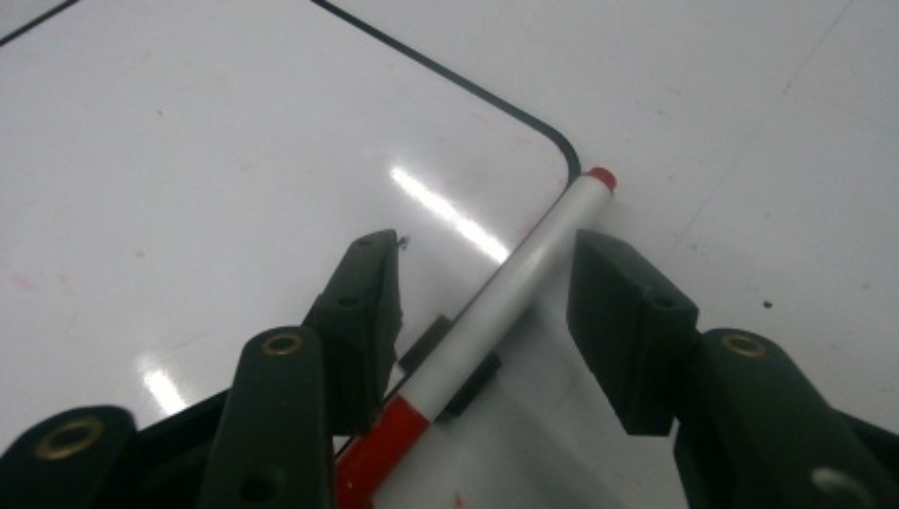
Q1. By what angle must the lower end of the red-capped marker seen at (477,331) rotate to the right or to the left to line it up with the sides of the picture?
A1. Turn it to the right by 39°

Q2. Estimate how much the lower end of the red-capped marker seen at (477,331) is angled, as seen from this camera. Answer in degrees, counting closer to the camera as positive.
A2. 18

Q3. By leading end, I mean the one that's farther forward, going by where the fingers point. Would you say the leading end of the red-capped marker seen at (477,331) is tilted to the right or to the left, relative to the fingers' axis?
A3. To the right

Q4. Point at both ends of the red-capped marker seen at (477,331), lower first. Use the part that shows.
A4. (336,506) and (606,168)

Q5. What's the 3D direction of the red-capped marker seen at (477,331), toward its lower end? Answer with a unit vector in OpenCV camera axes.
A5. (-0.62, 0.70, -0.34)

